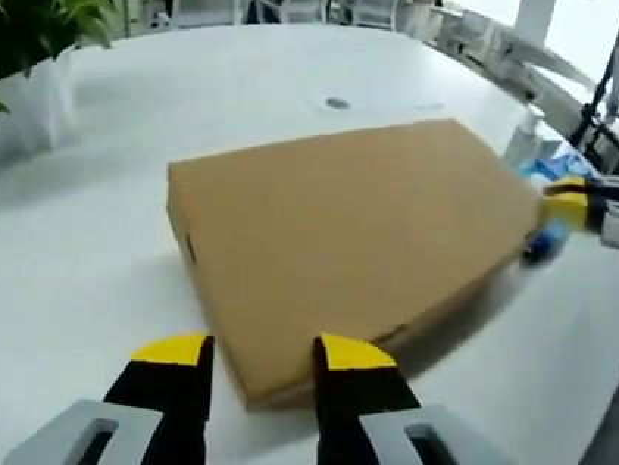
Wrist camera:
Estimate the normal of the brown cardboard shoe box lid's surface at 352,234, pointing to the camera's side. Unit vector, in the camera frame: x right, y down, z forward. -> x=0.17, y=-0.62, z=-0.77
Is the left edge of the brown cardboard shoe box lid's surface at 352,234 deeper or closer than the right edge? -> Closer
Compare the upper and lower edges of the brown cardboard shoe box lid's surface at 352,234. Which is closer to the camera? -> The lower edge
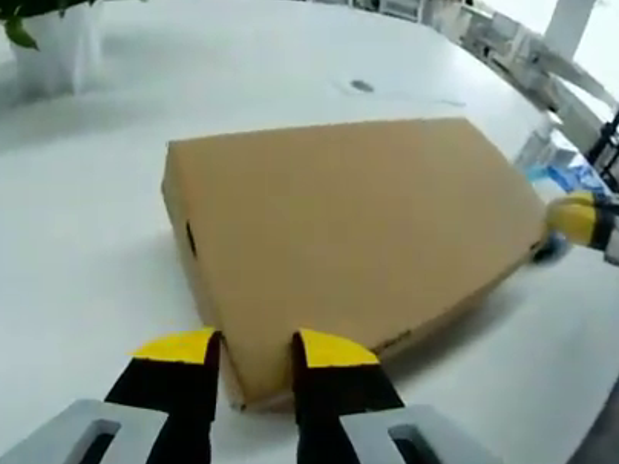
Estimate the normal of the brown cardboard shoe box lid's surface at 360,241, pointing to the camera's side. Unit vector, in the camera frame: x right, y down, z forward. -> x=0.31, y=-0.53, z=-0.79
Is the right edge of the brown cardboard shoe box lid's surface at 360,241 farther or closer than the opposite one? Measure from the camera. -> Farther
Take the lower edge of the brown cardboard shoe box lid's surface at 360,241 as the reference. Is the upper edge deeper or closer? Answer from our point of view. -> Deeper
